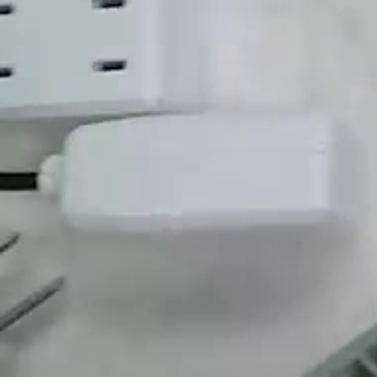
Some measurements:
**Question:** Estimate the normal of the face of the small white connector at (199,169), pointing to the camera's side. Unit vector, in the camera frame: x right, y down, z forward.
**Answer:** [-0.40, -0.12, -0.91]

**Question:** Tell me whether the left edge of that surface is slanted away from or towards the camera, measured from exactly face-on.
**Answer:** away from the camera

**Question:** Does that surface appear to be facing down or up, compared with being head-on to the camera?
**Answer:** up

